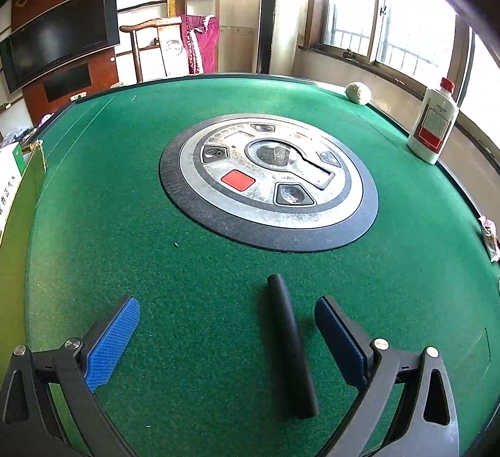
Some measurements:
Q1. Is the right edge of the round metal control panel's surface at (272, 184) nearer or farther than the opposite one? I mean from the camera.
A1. Farther.

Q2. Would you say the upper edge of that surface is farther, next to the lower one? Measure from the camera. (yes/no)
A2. Yes.

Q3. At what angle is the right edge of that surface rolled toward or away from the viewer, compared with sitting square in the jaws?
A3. 0°.

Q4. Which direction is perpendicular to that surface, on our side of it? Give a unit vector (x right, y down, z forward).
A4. x=0.10, y=-0.62, z=-0.78

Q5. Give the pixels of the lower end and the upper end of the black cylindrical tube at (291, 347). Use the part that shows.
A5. (305, 419) and (273, 274)

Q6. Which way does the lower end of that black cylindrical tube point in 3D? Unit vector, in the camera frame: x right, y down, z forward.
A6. x=0.21, y=0.78, z=-0.59

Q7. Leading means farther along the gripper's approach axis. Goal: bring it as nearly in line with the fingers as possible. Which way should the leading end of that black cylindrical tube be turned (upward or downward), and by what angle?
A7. Turn it down by 40°.

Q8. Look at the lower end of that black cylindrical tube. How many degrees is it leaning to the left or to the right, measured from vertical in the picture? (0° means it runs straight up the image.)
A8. Right by 13°.

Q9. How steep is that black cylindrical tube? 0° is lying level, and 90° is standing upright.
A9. 0°.

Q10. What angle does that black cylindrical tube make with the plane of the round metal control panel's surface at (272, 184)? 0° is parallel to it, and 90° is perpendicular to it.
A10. 0°.

